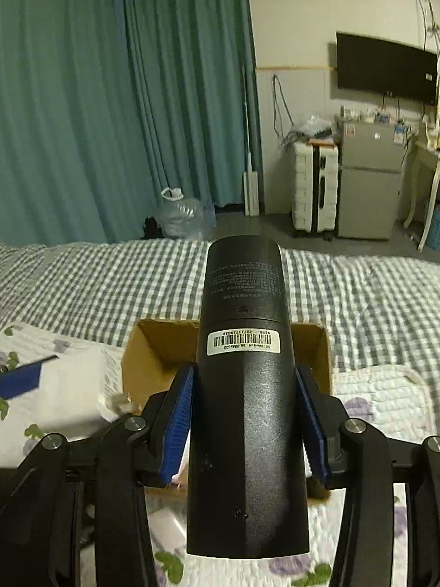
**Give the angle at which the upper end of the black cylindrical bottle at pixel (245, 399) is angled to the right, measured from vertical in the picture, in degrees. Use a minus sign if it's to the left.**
-1

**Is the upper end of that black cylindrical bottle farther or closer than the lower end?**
farther

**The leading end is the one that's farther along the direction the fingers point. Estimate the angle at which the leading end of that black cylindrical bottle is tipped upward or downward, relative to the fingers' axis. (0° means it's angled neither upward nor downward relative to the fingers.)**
upward by 38 degrees

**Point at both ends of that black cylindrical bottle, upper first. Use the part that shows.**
(244, 235) and (247, 559)

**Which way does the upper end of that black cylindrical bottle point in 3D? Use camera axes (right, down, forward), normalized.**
[0.04, -0.79, 0.61]

